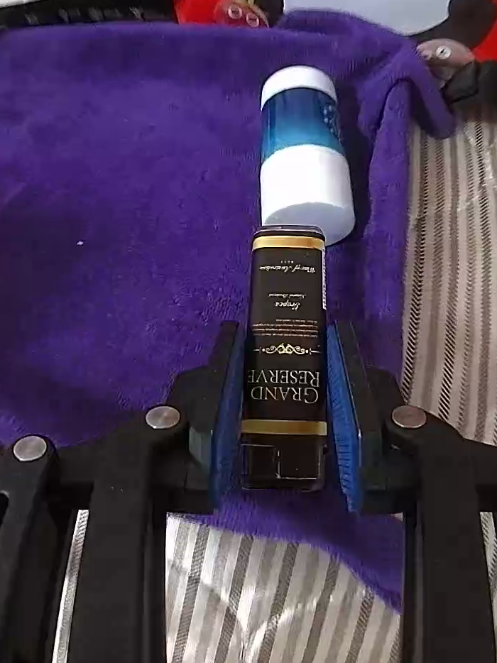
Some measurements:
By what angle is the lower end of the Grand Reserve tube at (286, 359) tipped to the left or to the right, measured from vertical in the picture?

1 degree left

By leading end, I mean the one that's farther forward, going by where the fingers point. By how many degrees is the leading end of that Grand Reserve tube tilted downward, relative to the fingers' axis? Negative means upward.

-45

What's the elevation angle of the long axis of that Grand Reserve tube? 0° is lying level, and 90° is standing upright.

1 degree

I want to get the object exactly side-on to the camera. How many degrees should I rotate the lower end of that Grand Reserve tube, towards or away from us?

turn it 13 degrees away from us

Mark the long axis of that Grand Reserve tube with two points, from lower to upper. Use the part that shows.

(284, 490) and (289, 226)

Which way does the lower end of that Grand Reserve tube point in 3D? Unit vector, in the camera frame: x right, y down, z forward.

(-0.05, 0.96, -0.26)

